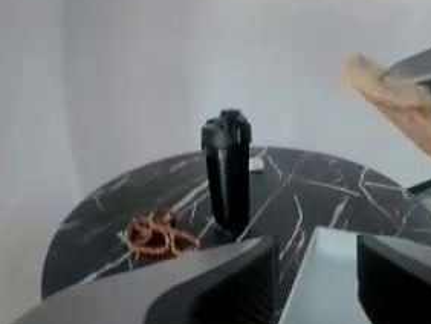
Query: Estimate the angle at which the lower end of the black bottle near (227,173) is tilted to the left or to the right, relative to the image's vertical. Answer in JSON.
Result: {"direction": "right", "degrees": 2}
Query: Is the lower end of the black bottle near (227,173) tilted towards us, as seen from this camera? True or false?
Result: false
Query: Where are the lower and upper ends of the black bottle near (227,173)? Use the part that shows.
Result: (231,239) and (227,109)
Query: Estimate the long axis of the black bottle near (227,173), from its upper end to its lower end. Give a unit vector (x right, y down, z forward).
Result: x=0.04, y=0.90, z=0.44
